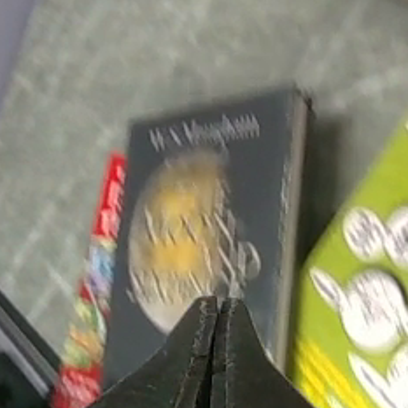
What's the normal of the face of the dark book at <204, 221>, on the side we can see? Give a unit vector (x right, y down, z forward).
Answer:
x=-0.73, y=-0.19, z=-0.66
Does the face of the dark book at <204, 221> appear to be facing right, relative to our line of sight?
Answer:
no
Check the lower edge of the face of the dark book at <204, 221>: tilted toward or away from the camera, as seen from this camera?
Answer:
toward
